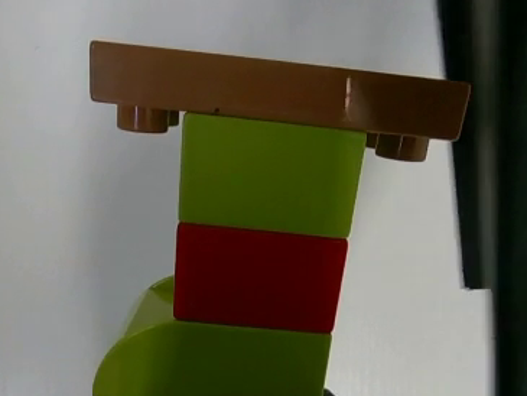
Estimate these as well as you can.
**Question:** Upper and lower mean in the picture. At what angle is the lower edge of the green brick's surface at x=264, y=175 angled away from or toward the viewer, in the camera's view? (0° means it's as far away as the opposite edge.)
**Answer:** away from the viewer by 6°

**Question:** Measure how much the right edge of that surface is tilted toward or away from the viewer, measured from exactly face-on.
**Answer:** away from the viewer by 1°

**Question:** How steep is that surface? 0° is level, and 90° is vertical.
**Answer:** 19°

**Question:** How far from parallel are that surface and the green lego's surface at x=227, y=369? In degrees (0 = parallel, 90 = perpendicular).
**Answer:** 3°

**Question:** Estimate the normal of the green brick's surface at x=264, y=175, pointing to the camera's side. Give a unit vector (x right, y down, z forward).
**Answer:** (0.01, 0.13, -0.99)

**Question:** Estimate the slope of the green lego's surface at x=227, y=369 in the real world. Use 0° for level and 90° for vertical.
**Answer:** 22°

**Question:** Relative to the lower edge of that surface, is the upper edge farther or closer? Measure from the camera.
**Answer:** closer

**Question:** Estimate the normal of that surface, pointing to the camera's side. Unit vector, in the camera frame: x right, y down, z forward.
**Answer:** (0.01, 0.18, -0.98)

